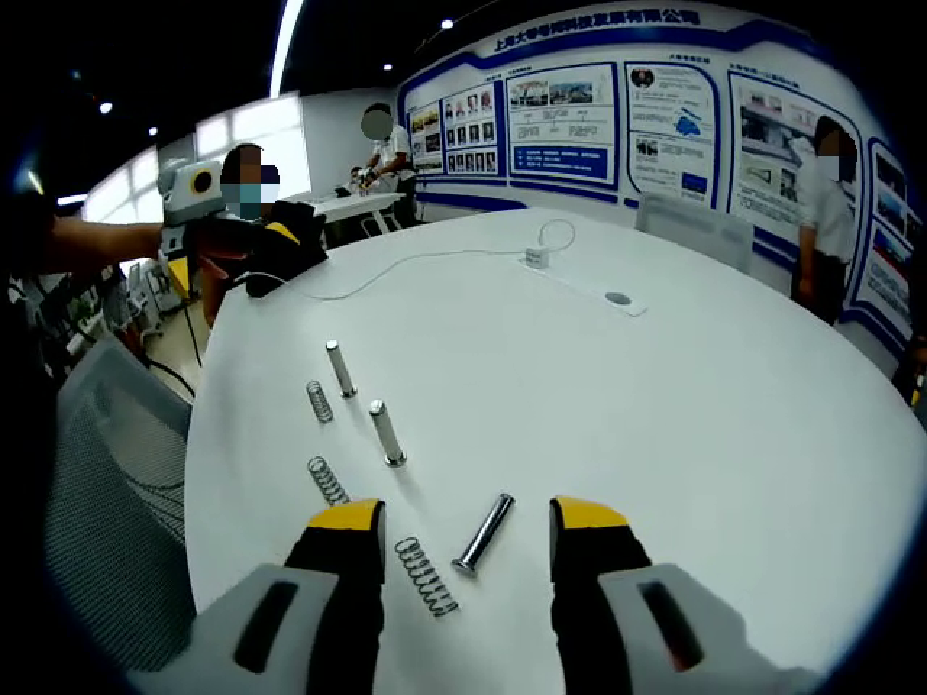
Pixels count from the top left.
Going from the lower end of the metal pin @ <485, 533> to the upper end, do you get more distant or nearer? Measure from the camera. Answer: More distant
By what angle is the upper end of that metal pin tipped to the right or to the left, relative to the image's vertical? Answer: Right by 31 deg
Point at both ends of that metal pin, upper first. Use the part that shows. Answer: <508, 494> and <461, 571>
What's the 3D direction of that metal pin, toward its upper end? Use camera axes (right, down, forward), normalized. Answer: x=0.50, y=-0.49, z=0.72
